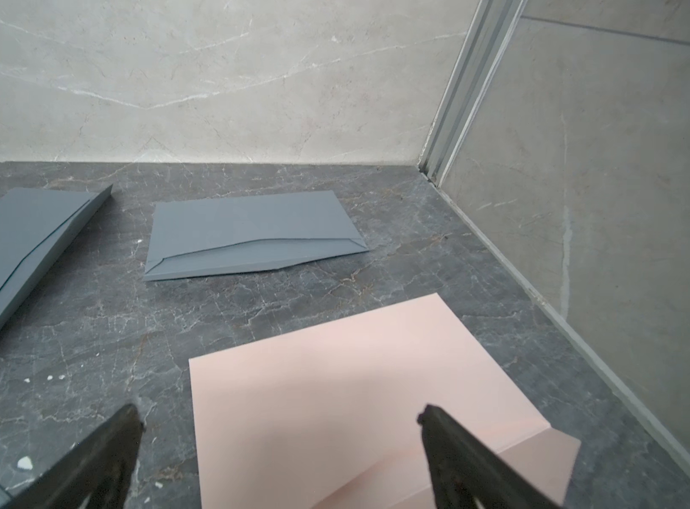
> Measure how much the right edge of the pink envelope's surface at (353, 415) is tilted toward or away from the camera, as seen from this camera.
15 degrees away from the camera
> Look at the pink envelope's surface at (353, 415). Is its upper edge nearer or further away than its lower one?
Further away
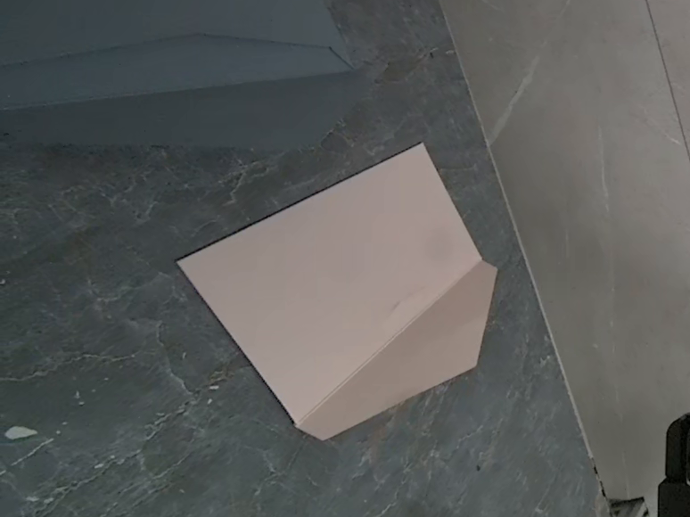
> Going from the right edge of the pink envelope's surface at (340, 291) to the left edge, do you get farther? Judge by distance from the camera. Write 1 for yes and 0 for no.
0
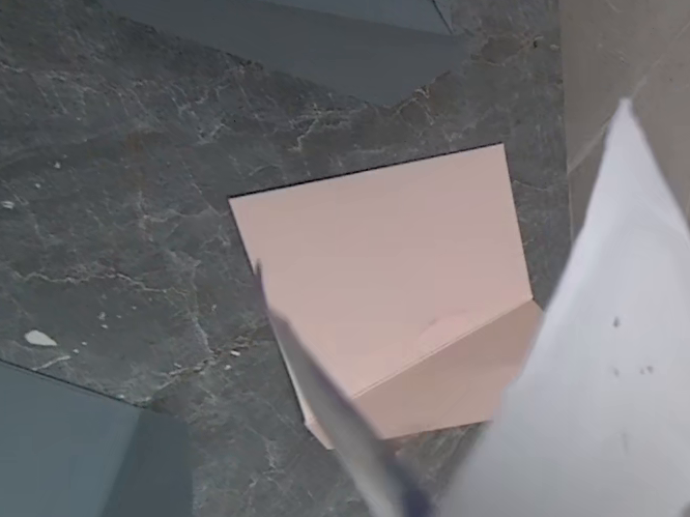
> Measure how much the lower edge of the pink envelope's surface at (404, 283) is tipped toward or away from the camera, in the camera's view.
2 degrees toward the camera
